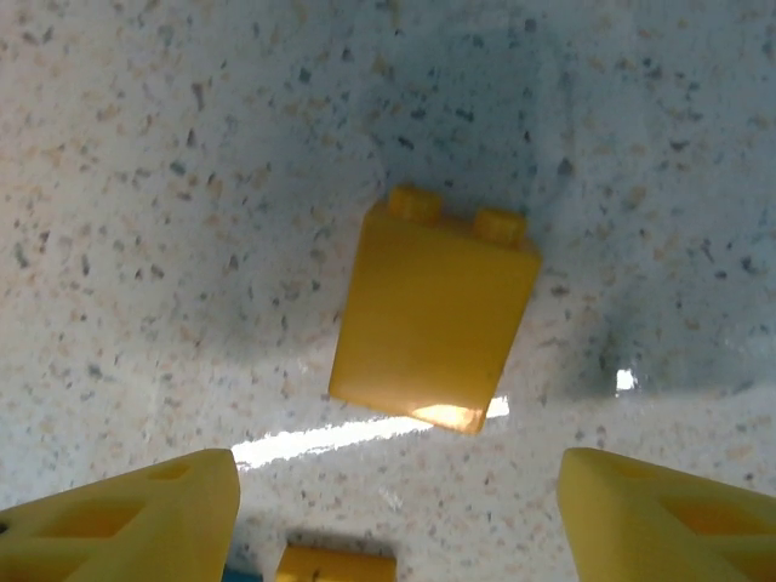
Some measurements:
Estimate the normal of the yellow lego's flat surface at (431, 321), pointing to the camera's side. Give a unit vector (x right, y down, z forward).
x=-0.12, y=0.35, z=-0.93
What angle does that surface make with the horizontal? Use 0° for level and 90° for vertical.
1 deg
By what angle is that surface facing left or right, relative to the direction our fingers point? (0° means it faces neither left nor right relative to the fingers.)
left by 6 deg
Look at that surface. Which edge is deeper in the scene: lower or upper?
lower
